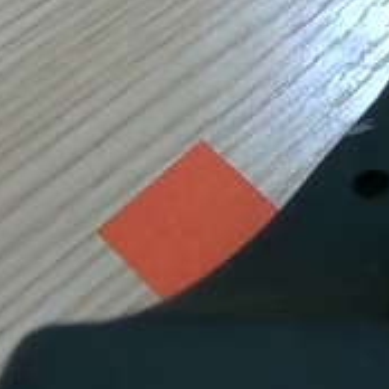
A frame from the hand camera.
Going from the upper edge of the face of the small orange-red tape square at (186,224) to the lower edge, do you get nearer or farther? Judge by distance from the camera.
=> Nearer
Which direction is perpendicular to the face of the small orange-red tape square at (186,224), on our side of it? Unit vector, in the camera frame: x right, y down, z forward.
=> x=-0.30, y=-0.32, z=-0.90
